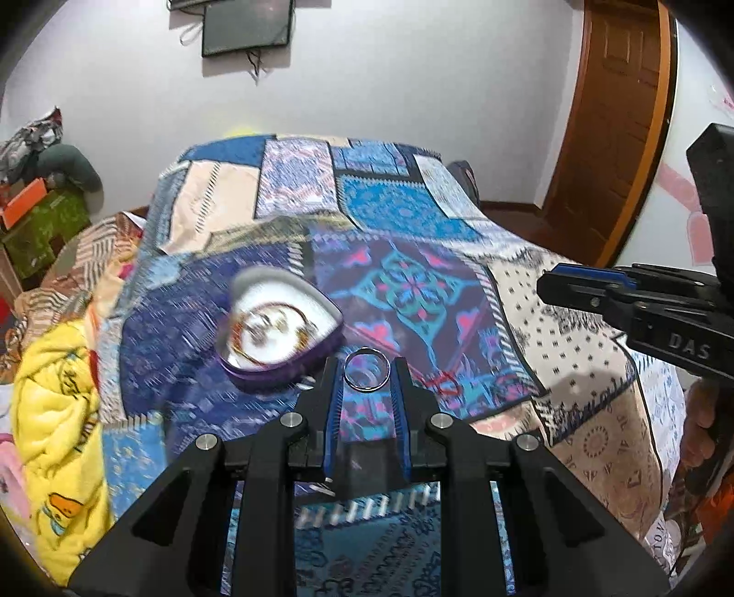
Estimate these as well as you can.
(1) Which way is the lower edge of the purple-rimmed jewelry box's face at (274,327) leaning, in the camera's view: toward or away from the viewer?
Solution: Toward
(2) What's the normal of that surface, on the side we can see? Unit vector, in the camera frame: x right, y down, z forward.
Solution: x=0.15, y=-0.65, z=-0.74
